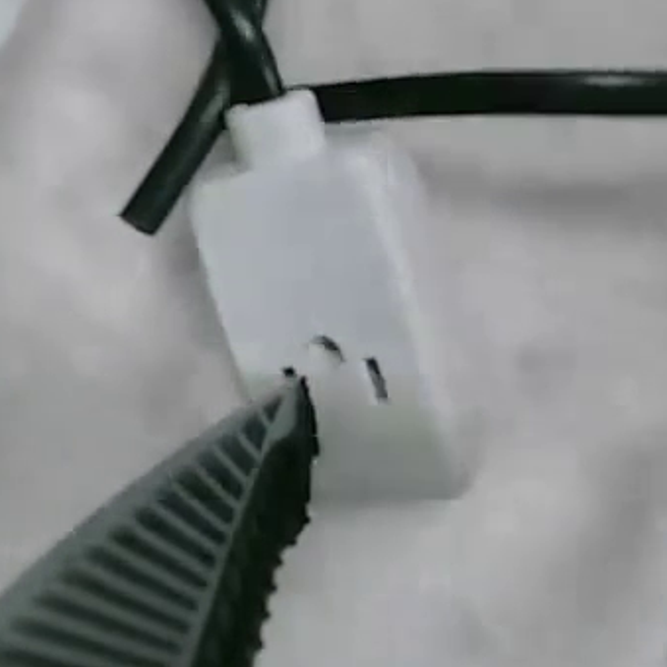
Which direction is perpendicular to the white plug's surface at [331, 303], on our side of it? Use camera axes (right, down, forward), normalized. x=-0.24, y=0.44, z=-0.86
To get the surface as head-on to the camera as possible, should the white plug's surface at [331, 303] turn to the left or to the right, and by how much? turn it 16° right
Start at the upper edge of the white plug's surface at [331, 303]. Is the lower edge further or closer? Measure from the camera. further
